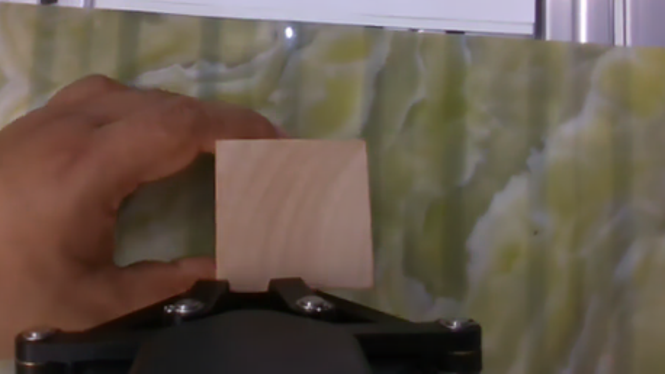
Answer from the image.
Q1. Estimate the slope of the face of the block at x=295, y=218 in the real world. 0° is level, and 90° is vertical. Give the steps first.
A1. Normal (right, down, forward): x=0.17, y=-0.07, z=-0.98
Up: x=0.12, y=0.01, z=-0.99
Result: 5°

